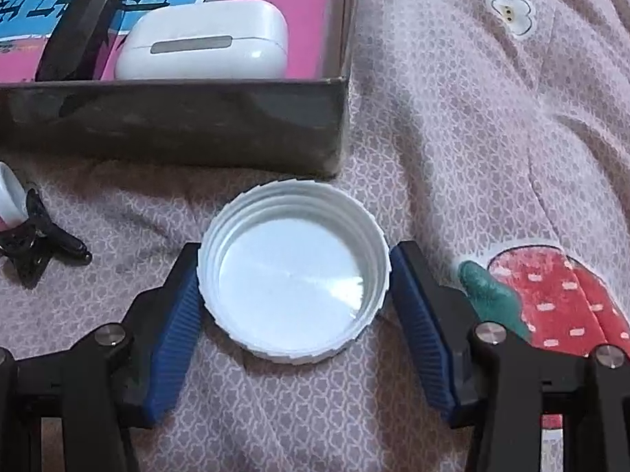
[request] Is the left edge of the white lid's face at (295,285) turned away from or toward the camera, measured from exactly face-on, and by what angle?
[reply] Away from the camera by 3 degrees
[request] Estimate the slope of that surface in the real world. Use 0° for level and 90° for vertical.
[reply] 1 degree
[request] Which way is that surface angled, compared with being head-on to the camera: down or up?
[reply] Up
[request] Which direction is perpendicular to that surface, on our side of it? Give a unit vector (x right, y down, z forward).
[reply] [-0.01, -0.39, -0.92]
